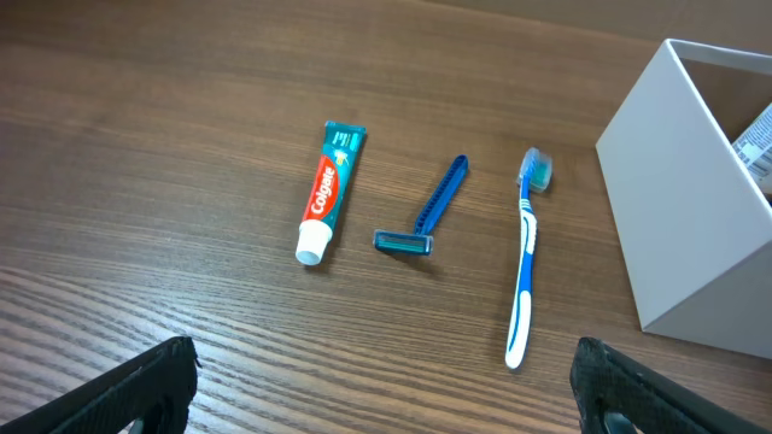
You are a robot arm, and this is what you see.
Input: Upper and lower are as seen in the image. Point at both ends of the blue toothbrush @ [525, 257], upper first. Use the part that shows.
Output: [533, 148] and [516, 369]
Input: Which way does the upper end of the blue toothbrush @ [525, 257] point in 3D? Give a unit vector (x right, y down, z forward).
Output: (0.29, -0.71, 0.64)
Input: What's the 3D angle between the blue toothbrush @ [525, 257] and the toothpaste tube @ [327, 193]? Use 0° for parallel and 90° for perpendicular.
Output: 11 degrees
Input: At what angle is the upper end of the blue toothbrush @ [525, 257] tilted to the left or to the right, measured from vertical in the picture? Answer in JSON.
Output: {"direction": "right", "degrees": 4}
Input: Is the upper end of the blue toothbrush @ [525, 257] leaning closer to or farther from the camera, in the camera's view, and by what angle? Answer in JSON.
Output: {"direction": "farther", "degrees": 42}
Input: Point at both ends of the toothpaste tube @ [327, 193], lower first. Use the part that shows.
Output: [306, 265] and [349, 122]
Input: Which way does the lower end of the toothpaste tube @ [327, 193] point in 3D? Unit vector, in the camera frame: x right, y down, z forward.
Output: (-0.11, 0.73, -0.68)
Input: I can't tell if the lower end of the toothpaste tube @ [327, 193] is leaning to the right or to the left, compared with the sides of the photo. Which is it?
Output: Left
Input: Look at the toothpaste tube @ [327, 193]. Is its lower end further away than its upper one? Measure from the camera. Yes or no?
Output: No
